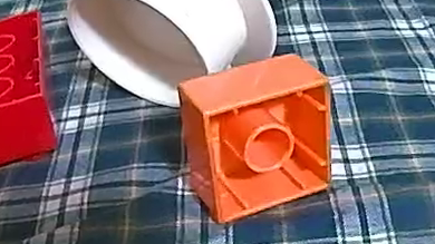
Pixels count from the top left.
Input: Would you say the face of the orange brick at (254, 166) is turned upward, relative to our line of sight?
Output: No
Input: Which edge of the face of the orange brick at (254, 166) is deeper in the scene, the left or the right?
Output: Right
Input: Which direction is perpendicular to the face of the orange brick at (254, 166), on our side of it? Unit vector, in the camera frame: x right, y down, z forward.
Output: x=0.36, y=0.38, z=-0.85
